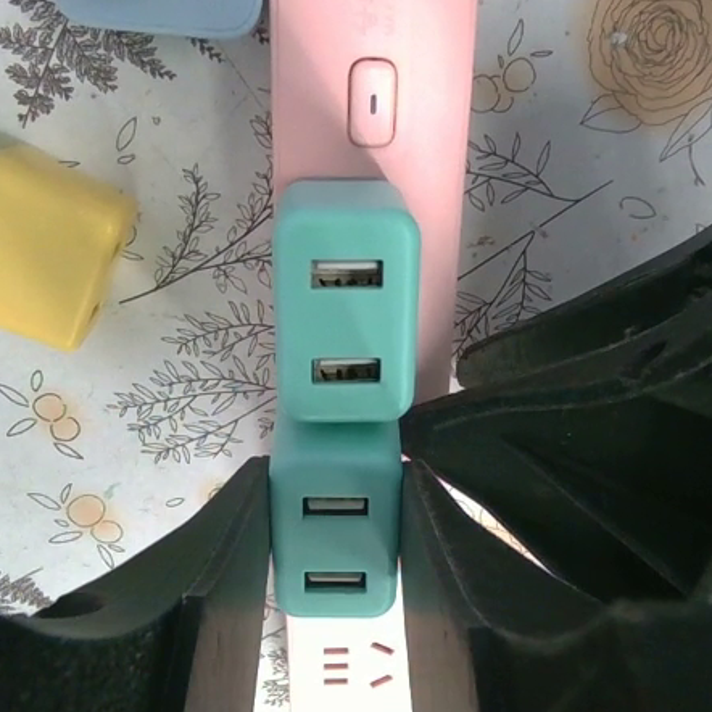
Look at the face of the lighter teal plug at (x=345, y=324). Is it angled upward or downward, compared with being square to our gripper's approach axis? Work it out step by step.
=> Normal (right, down, forward): (0.05, 0.32, -0.95)
Fingers: (-0.01, -0.74, 0.67)
Result: upward
